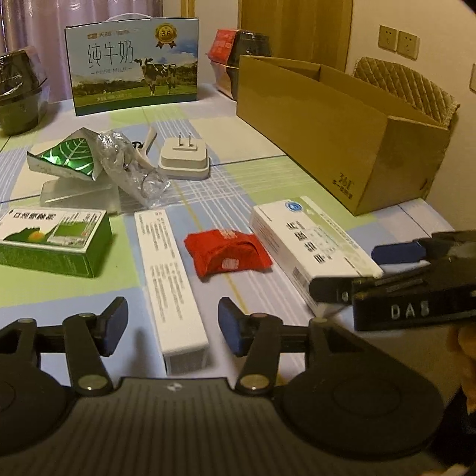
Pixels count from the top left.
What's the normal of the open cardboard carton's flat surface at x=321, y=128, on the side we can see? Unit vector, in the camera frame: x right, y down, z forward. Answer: x=-0.90, y=0.22, z=-0.38
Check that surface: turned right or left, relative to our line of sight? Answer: left
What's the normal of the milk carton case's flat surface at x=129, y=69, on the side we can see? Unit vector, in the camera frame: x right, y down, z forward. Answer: x=0.43, y=0.66, z=-0.61
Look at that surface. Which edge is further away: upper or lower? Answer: lower
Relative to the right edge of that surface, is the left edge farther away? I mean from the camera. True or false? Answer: false
